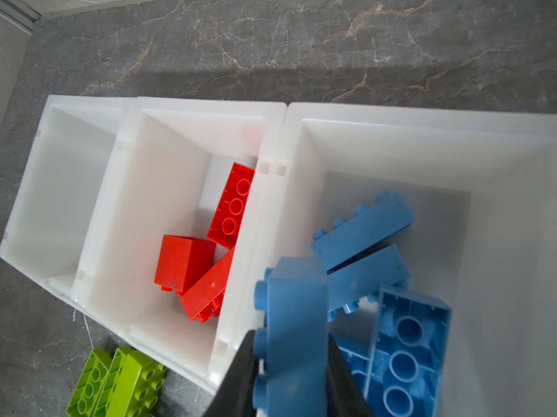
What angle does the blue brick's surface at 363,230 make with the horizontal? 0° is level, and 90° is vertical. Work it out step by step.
Normal (right, down, forward): x=-0.38, y=-0.16, z=-0.91
Up: x=-0.39, y=-0.16, z=-0.91
Result: 1 degree
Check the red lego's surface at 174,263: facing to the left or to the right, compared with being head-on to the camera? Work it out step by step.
Normal (right, down, forward): x=-0.37, y=-0.17, z=-0.91
Result: to the left
